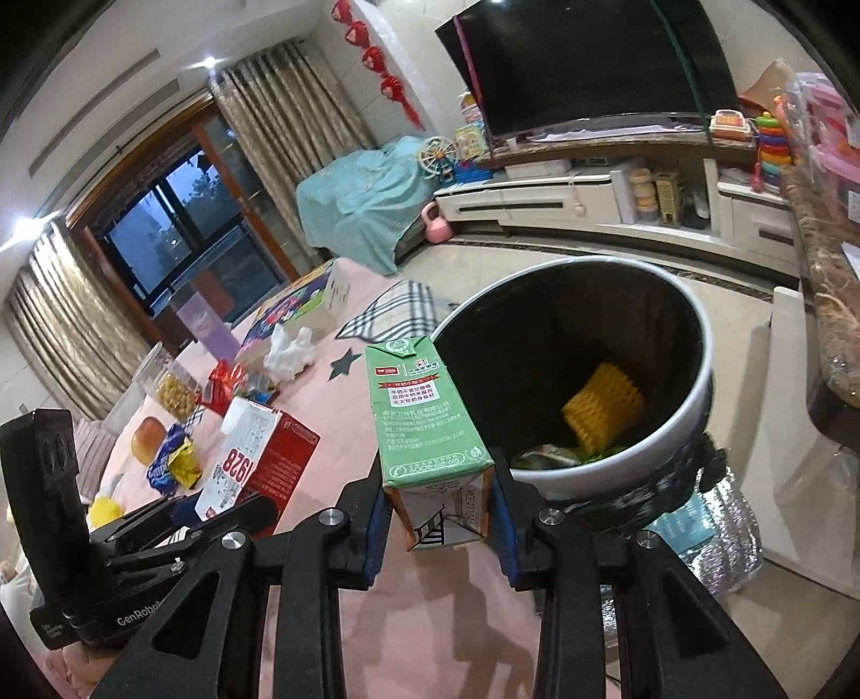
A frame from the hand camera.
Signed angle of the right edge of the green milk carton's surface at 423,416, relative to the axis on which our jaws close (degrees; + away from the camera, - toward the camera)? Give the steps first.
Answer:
Normal (right, down, forward): x=-0.09, y=-0.86, z=-0.50
Line between the fingertips: x=1.00, y=0.00, z=-0.02
Result: -5
